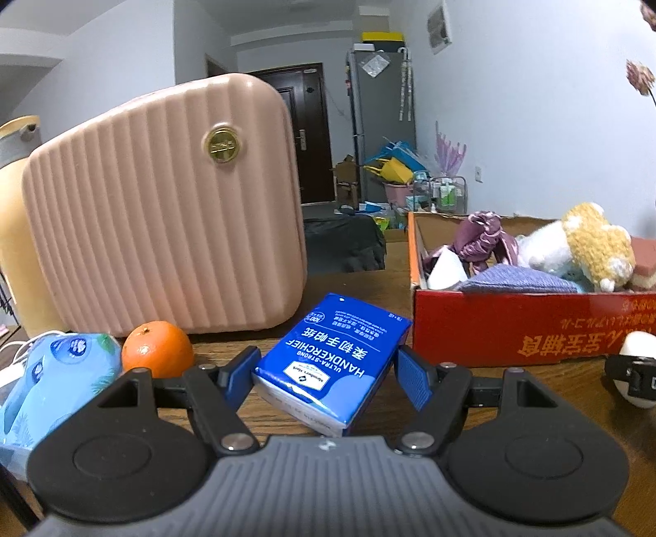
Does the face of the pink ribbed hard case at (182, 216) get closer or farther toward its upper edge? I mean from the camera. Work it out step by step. Normal (right, down, forward): (0.07, 0.39, -0.92)
Result: Closer.
